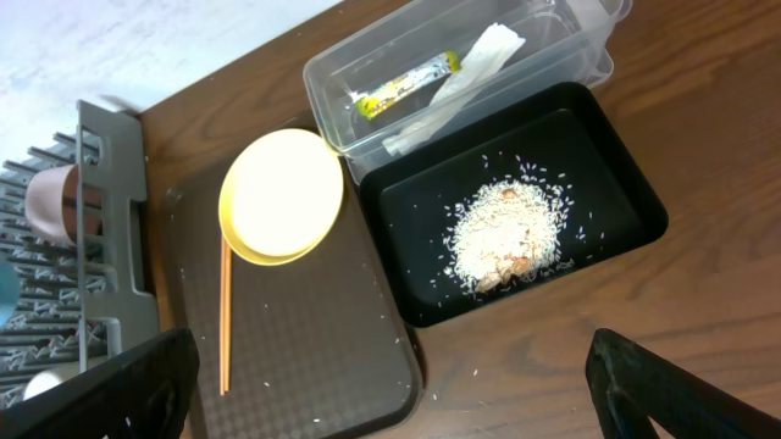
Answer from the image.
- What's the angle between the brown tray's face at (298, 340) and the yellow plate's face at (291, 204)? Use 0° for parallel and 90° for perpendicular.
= 1°
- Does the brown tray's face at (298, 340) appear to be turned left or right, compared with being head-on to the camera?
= left
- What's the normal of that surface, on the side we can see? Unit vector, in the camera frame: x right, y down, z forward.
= x=-0.30, y=-0.24, z=-0.92
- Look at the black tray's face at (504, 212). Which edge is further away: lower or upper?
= upper
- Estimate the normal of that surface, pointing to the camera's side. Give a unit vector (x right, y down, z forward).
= x=-0.30, y=-0.25, z=-0.92
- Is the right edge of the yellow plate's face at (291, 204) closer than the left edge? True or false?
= true
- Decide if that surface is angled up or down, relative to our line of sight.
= up
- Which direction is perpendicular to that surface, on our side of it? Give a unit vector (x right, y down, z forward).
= x=-0.31, y=-0.22, z=-0.92
